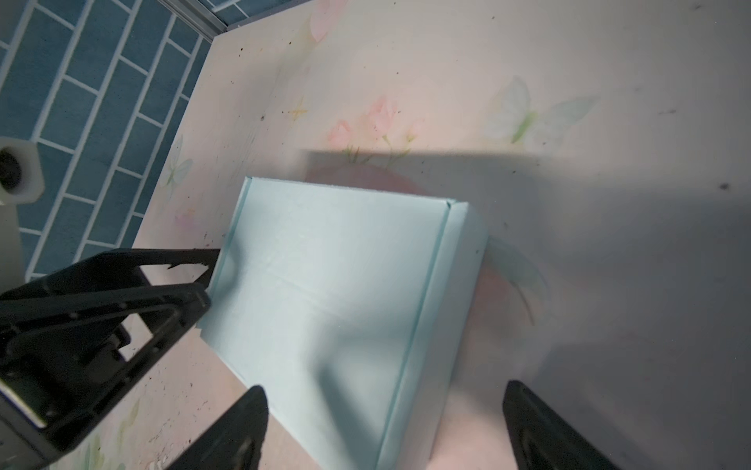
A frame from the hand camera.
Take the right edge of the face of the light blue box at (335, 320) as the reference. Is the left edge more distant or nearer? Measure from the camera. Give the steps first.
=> Normal (right, down, forward): x=-0.55, y=-0.25, z=-0.80
Result: More distant
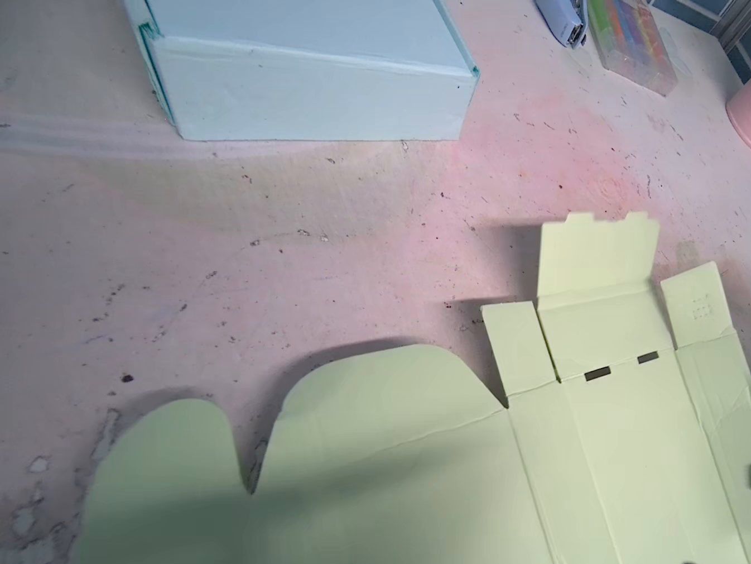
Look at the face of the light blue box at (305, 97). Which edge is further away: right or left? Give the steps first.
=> Normal (right, down, forward): x=0.36, y=0.79, z=-0.50
Result: The right edge
